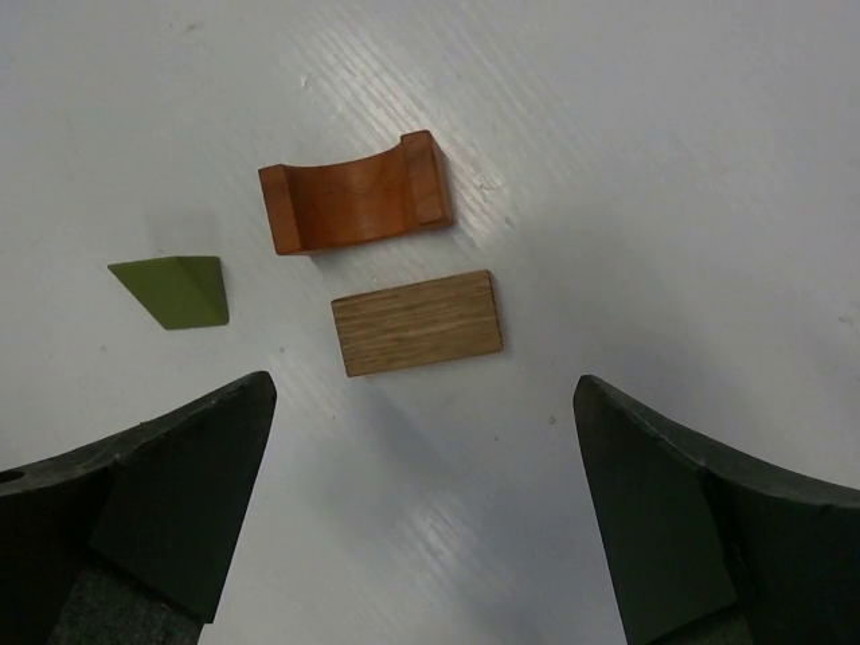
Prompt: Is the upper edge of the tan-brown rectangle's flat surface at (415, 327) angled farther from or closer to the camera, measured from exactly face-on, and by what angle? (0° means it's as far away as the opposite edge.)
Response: 7° closer.

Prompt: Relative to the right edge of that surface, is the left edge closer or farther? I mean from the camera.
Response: Farther.

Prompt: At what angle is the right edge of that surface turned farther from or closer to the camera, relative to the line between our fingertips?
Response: 7° closer.

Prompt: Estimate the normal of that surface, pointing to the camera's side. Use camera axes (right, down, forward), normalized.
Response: (-0.15, 0.12, -0.98)

